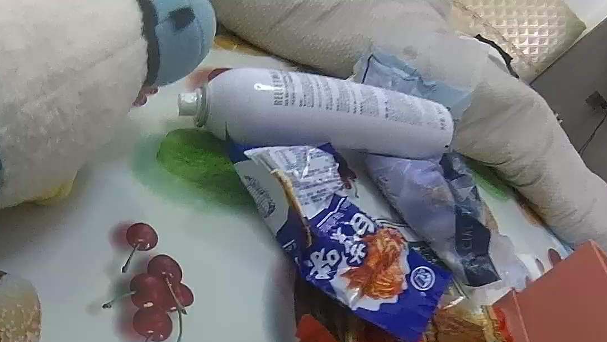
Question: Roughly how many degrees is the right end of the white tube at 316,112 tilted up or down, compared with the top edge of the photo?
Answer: 8 degrees down

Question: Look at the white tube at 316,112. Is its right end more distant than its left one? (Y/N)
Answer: Y

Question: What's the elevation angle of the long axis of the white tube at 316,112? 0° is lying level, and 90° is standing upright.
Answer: 8 degrees

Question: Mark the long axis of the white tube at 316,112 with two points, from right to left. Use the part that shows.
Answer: 451,139 and 178,102

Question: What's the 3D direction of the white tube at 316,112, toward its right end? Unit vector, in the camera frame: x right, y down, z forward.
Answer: (0.87, 0.05, 0.48)

